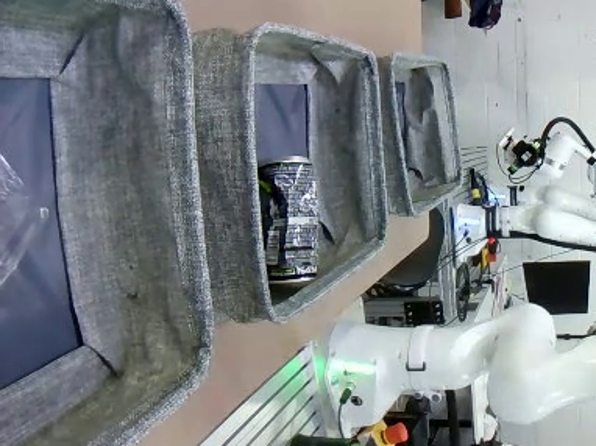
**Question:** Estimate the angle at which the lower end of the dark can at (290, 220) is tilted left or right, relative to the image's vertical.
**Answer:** Right by 1°

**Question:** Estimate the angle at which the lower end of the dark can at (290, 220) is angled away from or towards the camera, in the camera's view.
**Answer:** Towards by 4°

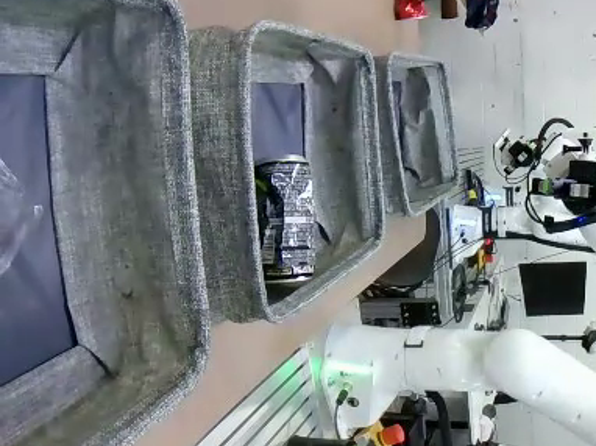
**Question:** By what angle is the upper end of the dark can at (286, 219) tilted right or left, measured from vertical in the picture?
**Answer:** Left by 6°

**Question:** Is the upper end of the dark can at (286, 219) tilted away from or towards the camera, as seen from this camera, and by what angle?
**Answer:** Away by 1°

